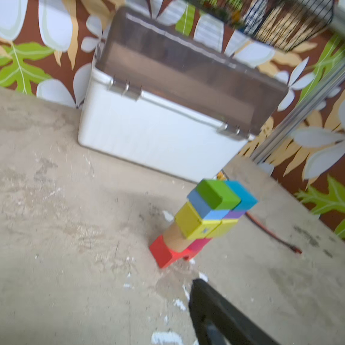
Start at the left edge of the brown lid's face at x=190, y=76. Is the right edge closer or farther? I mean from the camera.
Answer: Farther.
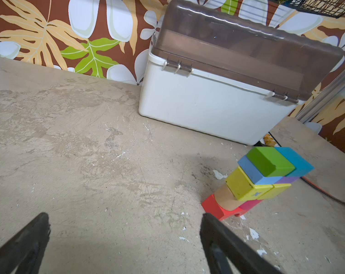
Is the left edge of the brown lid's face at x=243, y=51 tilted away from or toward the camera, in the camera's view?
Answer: Toward.
